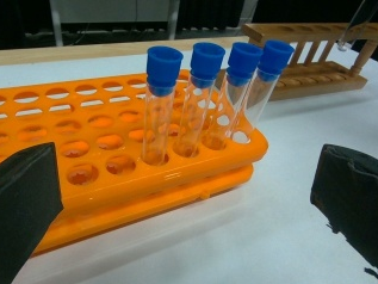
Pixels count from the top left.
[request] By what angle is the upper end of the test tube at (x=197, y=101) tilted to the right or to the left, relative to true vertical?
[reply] Left by 1°.
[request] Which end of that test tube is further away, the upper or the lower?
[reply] Lower.
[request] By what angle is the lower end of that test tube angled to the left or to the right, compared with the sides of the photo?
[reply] Left by 13°.
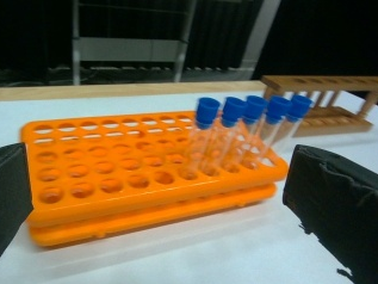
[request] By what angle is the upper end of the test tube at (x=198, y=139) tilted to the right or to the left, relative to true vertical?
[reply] Left by 1°.
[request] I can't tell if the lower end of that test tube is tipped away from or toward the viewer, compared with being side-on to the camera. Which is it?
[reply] Away.
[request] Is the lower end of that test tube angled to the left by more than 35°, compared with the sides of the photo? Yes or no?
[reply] No.
